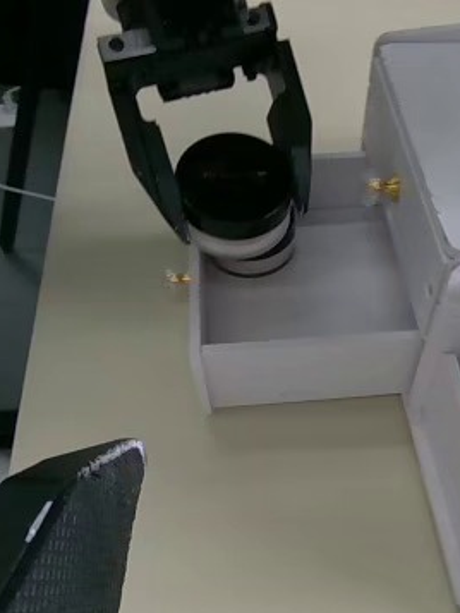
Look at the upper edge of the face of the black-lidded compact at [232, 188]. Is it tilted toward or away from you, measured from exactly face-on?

Away

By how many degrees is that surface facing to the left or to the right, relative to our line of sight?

Right by 7 degrees

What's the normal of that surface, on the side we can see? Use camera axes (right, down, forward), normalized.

[0.10, -0.31, -0.95]

